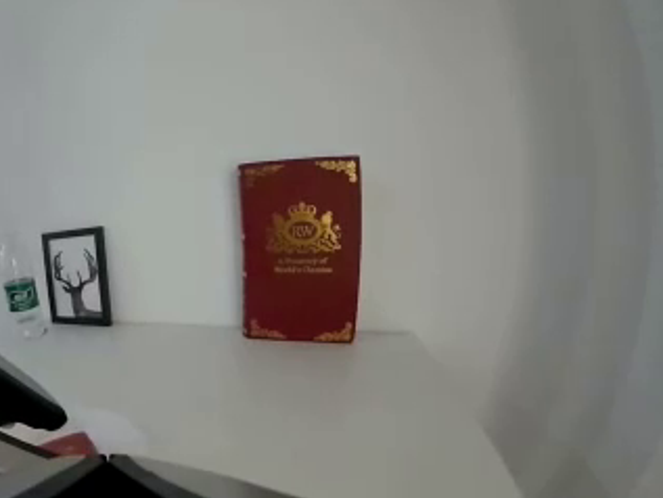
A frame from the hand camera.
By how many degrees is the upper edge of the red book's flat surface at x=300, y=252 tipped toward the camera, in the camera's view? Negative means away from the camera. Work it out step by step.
Normal (right, down, forward): x=0.12, y=0.13, z=-0.98
Result: 8
